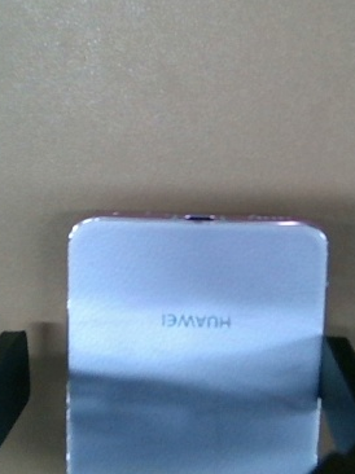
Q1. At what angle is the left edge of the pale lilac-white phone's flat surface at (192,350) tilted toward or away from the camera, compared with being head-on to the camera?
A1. 1° away

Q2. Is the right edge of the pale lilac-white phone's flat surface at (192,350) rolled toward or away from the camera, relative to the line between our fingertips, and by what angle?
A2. 1° away

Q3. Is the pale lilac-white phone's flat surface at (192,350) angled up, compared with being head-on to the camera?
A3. no

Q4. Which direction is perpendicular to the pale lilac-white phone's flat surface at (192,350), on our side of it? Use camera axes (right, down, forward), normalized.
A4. (-0.05, 0.20, -0.98)

